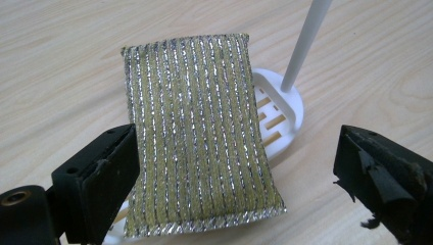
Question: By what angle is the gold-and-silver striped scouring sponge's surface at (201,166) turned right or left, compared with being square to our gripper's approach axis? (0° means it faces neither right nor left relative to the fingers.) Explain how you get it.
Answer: Normal (right, down, forward): (0.03, -0.37, -0.93)
Fingers: (0.00, -0.30, 0.95)
Result: right by 2°

